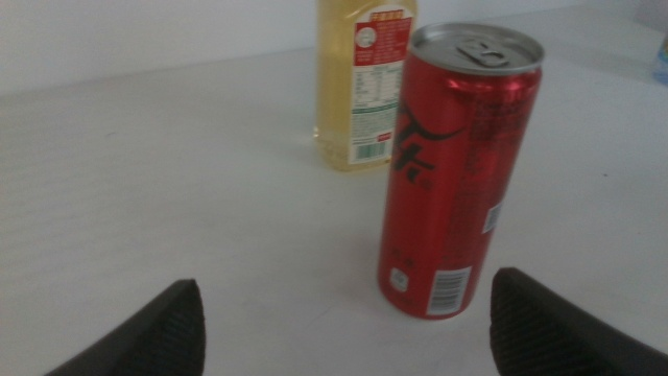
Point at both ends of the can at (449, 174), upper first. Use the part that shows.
(481, 24) and (420, 317)
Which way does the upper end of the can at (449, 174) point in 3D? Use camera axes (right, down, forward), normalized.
x=0.02, y=-0.78, z=-0.62
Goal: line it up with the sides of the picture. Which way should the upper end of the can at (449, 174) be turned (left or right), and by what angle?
turn it 12° left
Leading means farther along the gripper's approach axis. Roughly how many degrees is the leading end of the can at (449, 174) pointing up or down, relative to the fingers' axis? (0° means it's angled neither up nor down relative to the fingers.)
73° down
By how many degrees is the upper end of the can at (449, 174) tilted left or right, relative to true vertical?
0°
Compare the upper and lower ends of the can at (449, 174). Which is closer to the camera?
upper
